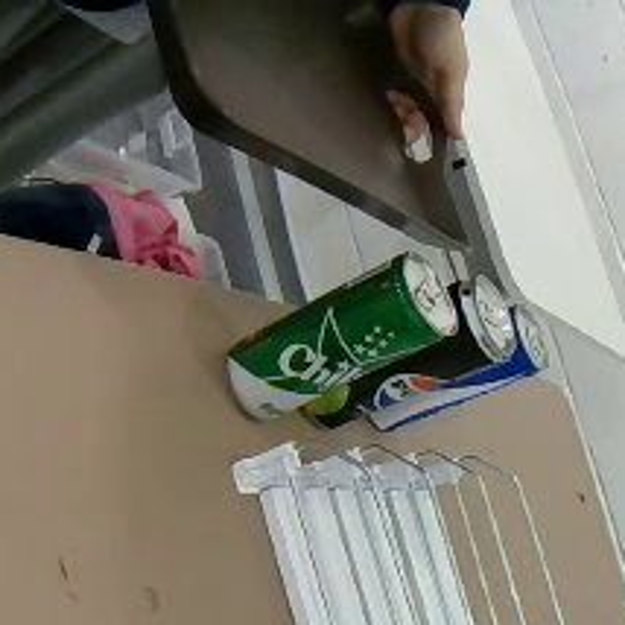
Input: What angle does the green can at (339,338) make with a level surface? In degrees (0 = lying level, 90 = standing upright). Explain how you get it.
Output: Ends: right (445,285); left (234,394)
Axis, left to right (right, down, forward): x=0.75, y=-0.40, z=-0.52
Up: x=0.81, y=-0.38, z=-0.44
Result: 84 degrees
